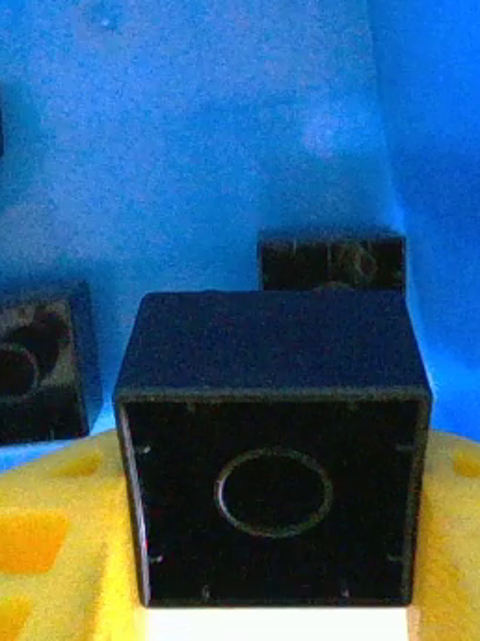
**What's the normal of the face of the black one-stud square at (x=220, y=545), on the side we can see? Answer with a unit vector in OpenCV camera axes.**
(-0.05, 0.48, -0.88)

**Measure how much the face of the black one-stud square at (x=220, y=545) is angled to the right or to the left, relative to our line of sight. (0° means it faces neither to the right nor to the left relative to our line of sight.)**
left by 5°

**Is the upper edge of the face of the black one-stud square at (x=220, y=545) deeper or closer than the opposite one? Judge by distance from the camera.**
closer

